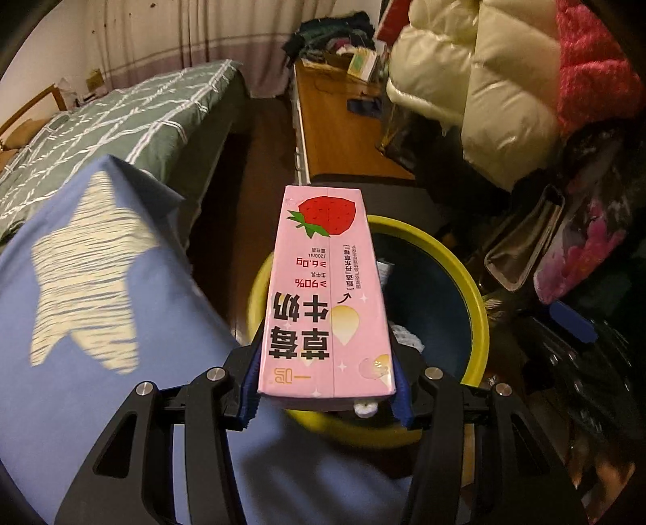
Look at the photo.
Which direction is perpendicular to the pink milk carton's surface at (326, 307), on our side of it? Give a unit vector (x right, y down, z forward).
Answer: x=0.09, y=-0.61, z=-0.79
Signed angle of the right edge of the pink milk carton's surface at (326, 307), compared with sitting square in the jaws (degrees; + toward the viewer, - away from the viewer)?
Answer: -4
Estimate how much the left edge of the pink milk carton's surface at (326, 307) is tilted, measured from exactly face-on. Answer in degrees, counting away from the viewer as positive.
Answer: -7
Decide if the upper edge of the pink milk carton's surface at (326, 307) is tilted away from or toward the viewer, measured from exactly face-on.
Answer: away
